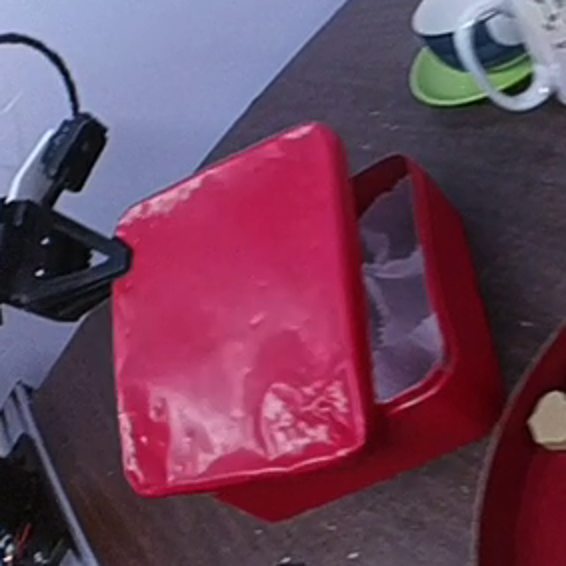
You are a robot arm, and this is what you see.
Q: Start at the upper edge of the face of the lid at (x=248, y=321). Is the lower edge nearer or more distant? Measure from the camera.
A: Nearer
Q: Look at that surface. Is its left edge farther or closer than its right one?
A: Farther
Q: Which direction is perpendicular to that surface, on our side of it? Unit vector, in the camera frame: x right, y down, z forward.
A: (-0.58, -0.31, -0.76)
